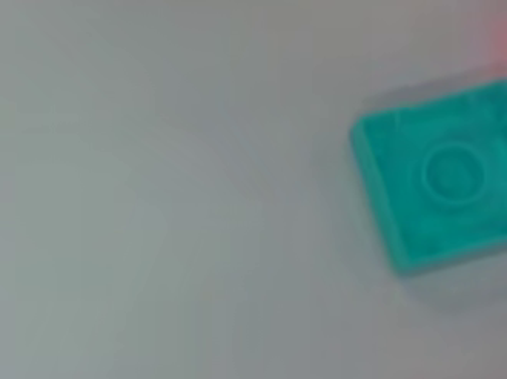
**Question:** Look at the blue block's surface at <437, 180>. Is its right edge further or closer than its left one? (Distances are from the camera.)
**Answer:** further

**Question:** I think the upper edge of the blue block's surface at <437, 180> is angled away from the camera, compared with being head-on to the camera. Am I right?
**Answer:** yes

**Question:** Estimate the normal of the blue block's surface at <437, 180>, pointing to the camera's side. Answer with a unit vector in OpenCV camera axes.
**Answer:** [0.18, -0.23, -0.96]

